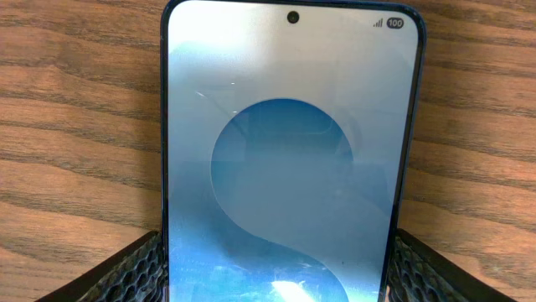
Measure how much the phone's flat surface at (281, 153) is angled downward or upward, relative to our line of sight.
12 degrees downward
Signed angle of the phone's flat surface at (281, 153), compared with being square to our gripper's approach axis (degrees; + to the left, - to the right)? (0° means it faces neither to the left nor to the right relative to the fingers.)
2
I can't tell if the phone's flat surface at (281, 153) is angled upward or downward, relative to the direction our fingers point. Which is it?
Upward
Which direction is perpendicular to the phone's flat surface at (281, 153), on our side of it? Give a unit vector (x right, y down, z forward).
[-0.04, 0.20, -0.98]
